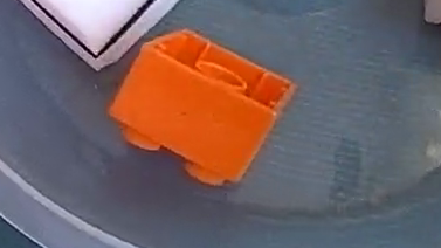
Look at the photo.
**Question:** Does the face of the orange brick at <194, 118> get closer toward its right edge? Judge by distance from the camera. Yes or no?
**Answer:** Yes

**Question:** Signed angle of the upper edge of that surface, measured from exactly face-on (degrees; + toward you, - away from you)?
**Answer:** 14

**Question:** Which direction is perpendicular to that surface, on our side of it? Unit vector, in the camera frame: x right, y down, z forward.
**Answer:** (-0.18, 0.25, -0.95)

